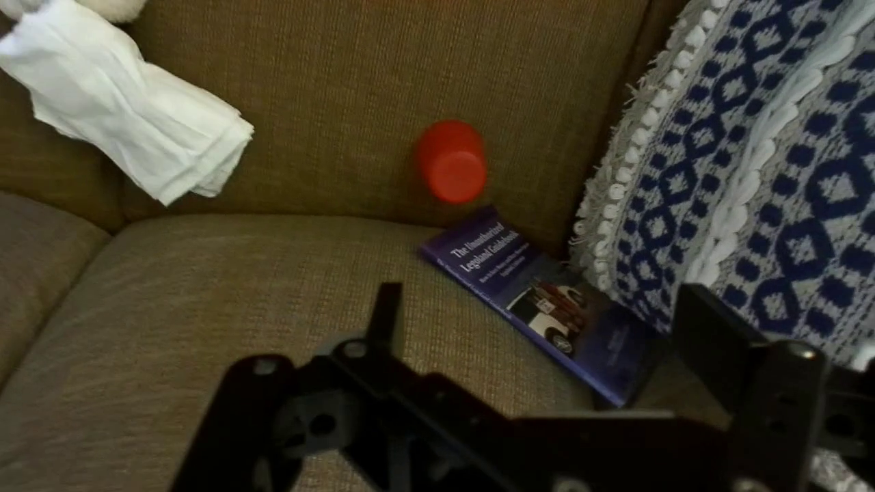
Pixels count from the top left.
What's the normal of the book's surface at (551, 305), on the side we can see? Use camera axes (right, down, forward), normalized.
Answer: [0.41, -0.76, -0.51]
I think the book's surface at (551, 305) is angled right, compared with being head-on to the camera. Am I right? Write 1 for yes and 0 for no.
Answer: 1
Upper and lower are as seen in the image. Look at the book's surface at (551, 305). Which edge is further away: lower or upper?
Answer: upper
